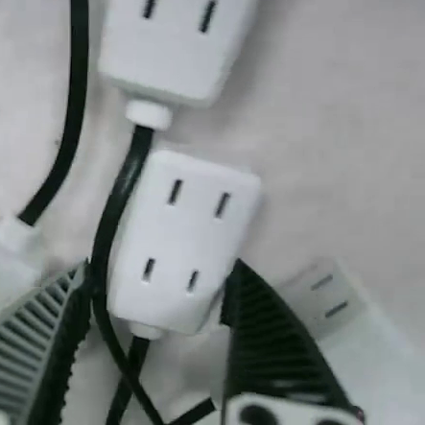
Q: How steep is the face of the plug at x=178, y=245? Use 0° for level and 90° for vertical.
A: 4 deg
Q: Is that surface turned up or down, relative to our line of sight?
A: Down
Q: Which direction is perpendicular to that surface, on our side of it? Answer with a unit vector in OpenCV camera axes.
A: x=0.14, y=0.34, z=-0.93
